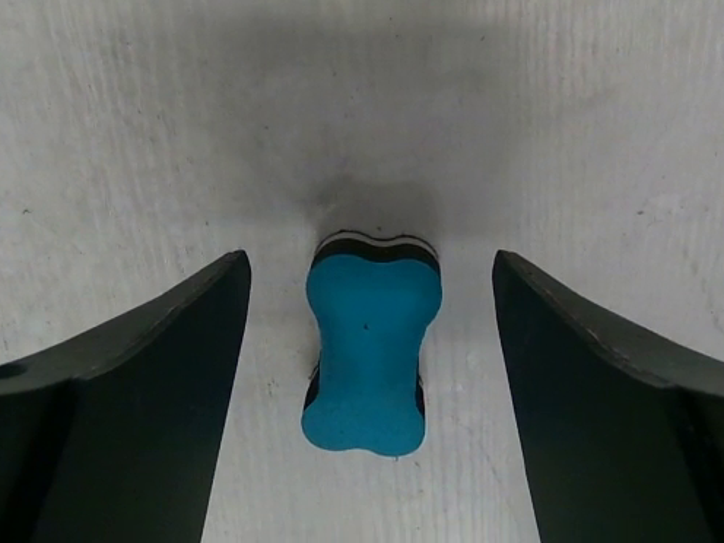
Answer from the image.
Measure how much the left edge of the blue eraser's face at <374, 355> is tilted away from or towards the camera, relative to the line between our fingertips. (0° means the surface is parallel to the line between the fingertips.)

0°.

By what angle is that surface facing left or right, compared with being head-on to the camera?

0°.

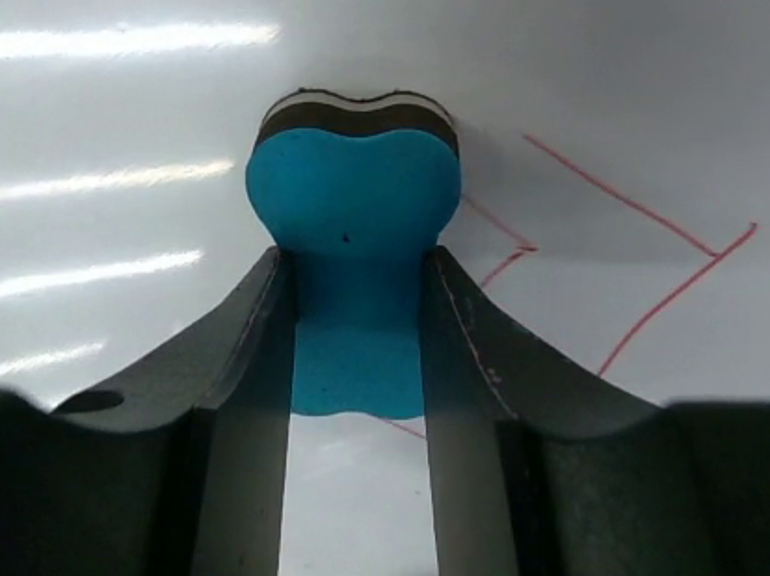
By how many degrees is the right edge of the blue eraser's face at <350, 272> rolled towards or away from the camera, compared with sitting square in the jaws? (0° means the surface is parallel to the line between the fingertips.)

2° towards.

